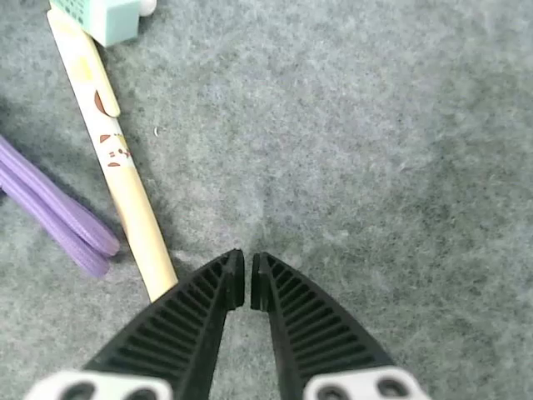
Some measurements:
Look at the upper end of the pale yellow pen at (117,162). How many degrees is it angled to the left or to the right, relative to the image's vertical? left by 20°
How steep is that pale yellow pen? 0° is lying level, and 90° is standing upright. 2°
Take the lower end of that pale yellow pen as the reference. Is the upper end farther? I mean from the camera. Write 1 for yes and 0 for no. 1
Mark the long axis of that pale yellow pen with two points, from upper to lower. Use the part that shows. (62,6) and (165,295)
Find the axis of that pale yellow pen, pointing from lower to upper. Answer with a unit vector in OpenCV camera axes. (-0.36, -0.93, 0.09)
